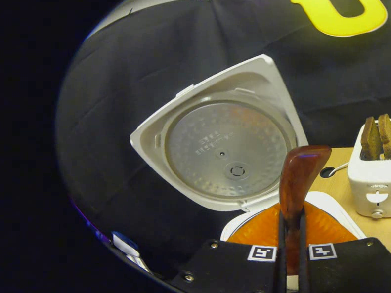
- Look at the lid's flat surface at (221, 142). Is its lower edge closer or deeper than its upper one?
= deeper
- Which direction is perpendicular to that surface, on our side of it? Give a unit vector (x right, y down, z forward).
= x=-0.26, y=0.51, z=-0.82
